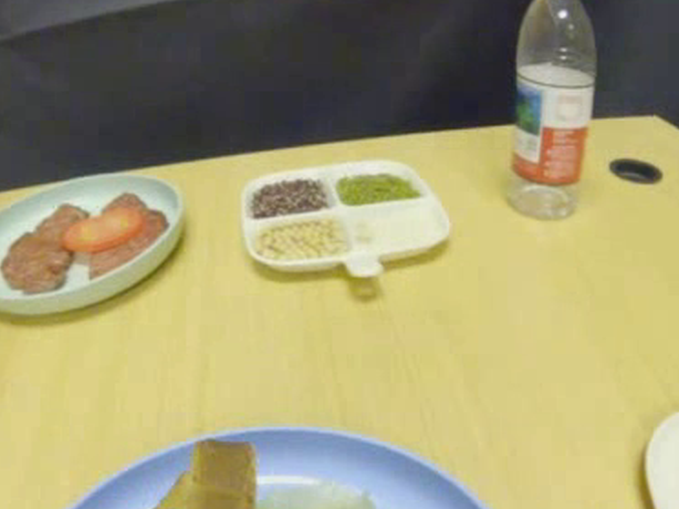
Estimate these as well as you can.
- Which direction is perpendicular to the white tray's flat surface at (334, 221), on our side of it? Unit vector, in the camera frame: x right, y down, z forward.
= [-0.05, -0.81, -0.58]
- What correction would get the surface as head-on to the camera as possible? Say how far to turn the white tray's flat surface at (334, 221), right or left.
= Turn it right by 6°.
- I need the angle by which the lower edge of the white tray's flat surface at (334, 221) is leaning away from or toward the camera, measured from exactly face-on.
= Toward the camera by 58°.
